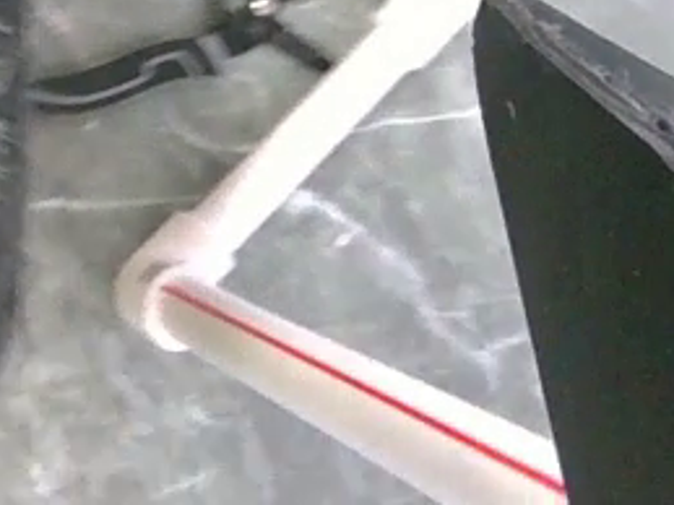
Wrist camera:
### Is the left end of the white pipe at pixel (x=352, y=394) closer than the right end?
nope

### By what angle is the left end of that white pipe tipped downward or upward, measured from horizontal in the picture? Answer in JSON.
{"direction": "up", "degrees": 25}

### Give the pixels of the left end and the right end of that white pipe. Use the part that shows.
(x=158, y=301) and (x=566, y=495)

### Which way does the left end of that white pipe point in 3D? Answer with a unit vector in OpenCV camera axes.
x=-0.53, y=-0.13, z=0.84

